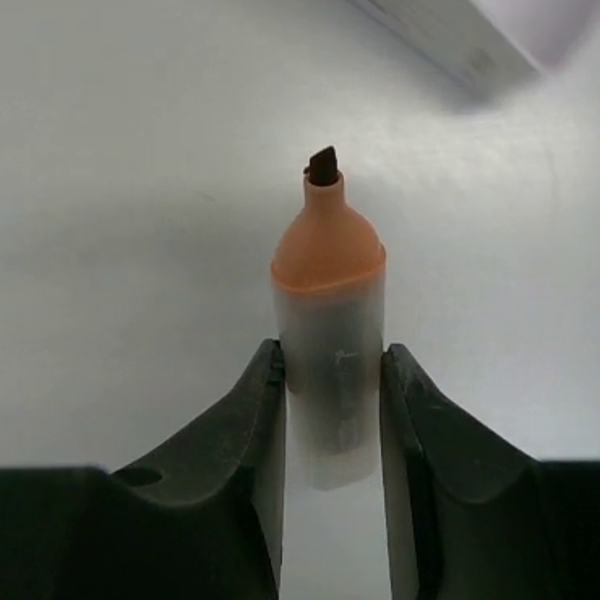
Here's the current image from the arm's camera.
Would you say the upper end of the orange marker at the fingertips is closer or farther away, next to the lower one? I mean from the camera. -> closer
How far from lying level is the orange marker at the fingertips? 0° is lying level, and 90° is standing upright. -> 21°
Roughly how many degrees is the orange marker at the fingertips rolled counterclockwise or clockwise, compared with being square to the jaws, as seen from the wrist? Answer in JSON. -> {"direction": "none", "degrees": 0}
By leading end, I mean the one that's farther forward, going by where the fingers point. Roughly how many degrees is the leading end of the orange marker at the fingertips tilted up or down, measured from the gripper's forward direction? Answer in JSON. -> {"direction": "up", "degrees": 69}
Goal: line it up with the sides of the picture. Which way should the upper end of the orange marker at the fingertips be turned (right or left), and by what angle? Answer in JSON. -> {"turn": "right", "degrees": 1}
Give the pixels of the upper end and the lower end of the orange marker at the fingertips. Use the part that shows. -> [327, 148] and [335, 487]
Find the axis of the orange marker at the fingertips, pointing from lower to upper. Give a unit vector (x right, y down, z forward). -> [-0.05, -0.86, -0.51]
